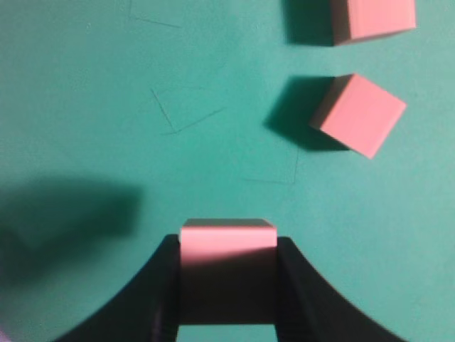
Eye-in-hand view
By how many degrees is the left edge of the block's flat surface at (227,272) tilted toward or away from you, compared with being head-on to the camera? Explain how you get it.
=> Normal (right, down, forward): (0.02, -0.02, -1.00)
Result: 1 degree toward
